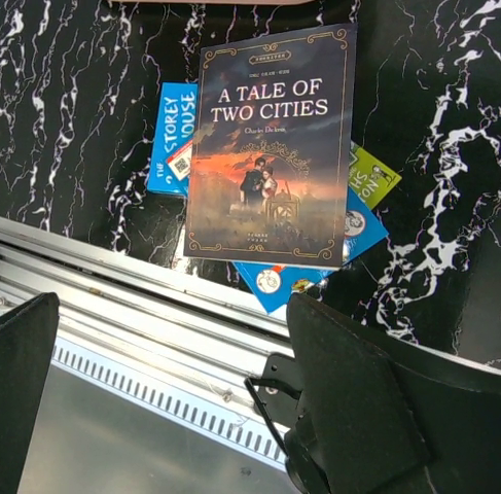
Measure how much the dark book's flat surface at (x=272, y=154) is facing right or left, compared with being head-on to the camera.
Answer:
12 degrees left
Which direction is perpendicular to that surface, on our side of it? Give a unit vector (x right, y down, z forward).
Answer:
[-0.24, -0.05, -0.97]
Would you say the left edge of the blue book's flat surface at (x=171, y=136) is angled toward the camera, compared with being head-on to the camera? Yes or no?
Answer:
no
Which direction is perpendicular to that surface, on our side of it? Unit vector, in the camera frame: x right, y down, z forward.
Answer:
[-0.17, -0.05, -0.98]
